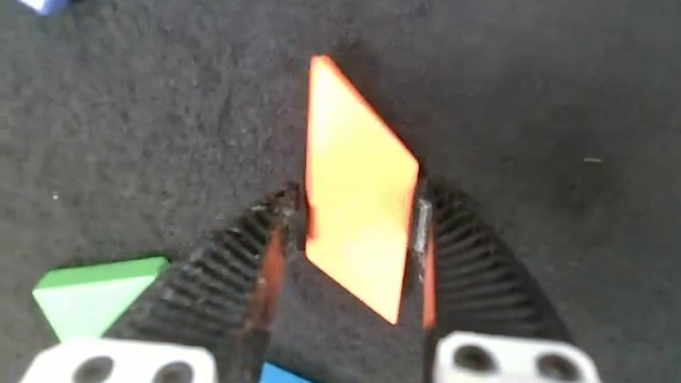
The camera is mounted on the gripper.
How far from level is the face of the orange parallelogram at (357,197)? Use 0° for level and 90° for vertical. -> 1 degree
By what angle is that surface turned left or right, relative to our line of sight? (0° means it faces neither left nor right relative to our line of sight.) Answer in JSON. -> {"direction": "none", "degrees": 0}
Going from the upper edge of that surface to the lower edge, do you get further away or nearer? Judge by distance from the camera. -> further away
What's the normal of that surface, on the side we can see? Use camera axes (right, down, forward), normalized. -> [-0.03, 0.55, -0.84]
